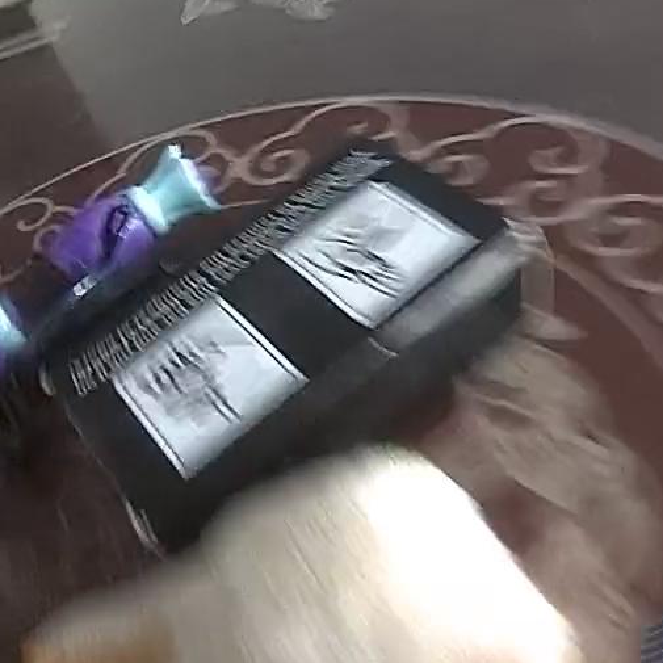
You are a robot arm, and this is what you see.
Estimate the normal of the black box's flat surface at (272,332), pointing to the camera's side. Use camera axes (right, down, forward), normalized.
[-0.22, -0.59, -0.78]
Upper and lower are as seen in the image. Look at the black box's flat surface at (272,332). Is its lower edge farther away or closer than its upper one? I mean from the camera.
Closer
